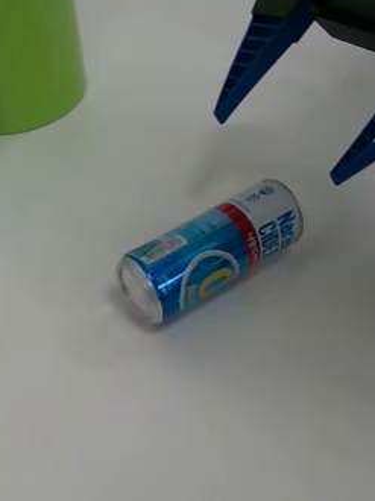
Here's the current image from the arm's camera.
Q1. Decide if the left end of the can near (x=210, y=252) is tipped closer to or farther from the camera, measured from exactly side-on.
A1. closer

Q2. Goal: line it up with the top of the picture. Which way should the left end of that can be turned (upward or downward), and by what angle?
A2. turn it up by 31°

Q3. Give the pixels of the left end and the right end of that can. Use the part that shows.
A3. (x=128, y=301) and (x=296, y=201)

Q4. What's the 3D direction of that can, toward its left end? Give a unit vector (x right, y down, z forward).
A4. (-0.79, 0.45, -0.42)

